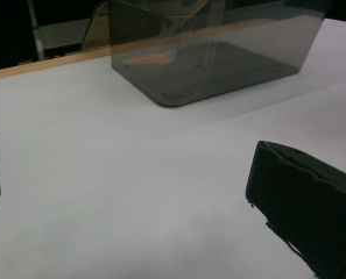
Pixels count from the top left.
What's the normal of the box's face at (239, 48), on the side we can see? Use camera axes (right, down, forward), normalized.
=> [0.56, 0.55, -0.61]
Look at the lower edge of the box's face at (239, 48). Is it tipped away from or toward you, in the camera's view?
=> Away from me
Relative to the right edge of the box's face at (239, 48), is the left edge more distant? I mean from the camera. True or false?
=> False
